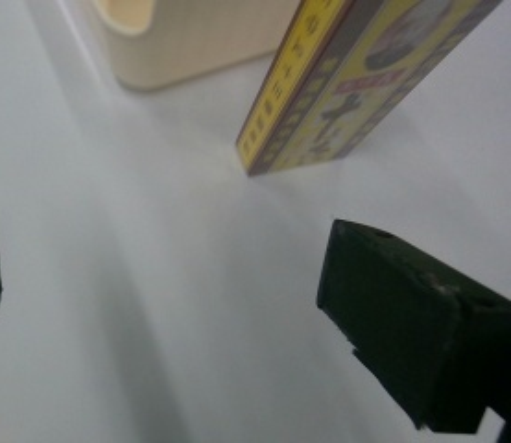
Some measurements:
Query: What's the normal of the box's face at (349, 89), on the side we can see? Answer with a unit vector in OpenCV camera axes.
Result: [0.30, 0.91, -0.28]
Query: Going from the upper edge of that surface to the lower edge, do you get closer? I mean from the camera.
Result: nope
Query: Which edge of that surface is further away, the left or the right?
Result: right
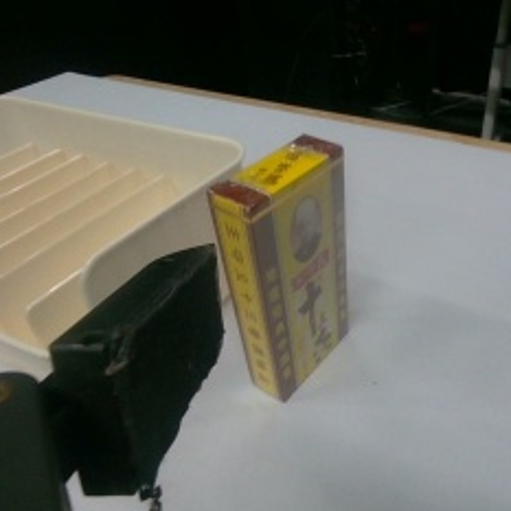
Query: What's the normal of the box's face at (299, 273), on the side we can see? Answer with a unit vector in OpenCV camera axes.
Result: [0.70, 0.37, -0.61]
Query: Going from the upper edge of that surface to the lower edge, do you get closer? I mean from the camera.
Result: nope
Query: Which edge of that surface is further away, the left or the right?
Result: right
